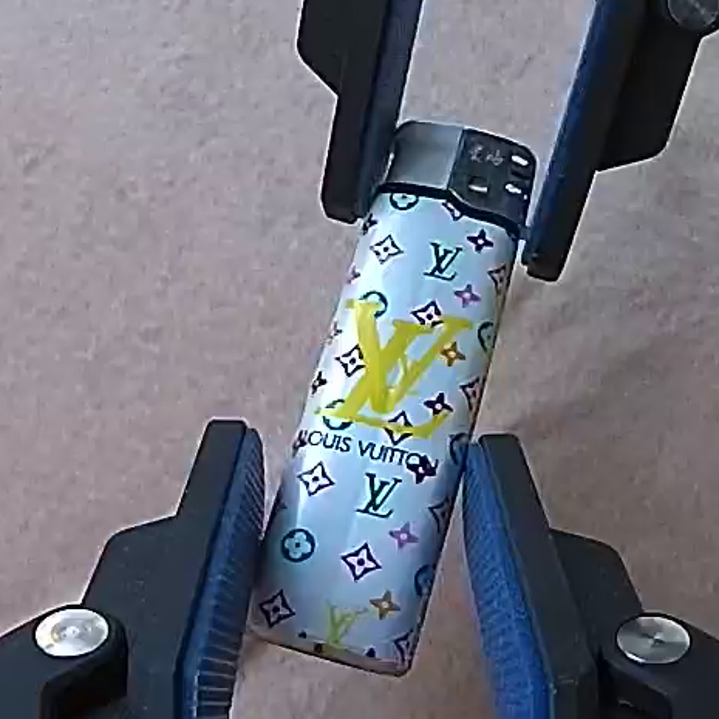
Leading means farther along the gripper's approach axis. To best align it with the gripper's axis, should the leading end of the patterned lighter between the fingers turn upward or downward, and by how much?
Turn it down by 53 degrees.
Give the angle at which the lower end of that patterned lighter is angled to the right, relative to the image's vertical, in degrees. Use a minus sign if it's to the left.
-15
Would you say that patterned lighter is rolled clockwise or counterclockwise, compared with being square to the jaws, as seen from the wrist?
CW.
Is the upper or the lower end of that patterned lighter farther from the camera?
Upper.
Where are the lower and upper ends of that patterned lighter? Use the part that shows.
(323, 657) and (467, 130)
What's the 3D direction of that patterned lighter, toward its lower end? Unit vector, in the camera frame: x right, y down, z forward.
x=-0.27, y=0.94, z=-0.22
